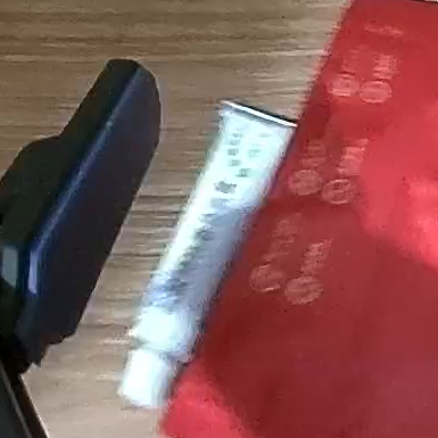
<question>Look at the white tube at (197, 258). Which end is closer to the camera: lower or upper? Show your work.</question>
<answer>Ends: upper (263, 109); lower (133, 404)
Axis, lower to upper (right, down, forward): (0.38, -0.84, 0.38)
Result: lower</answer>
